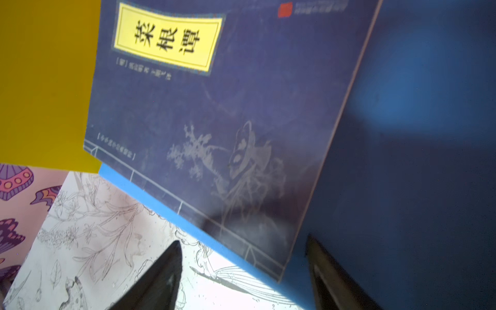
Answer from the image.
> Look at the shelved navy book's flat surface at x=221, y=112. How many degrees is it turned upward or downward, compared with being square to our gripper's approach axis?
Up by 25°.
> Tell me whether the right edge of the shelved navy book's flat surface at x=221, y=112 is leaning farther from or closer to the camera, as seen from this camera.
Closer.
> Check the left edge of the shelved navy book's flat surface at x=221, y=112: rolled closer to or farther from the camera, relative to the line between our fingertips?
Farther.
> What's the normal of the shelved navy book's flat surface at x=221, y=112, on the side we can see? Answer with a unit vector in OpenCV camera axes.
[-0.35, 0.06, -0.93]
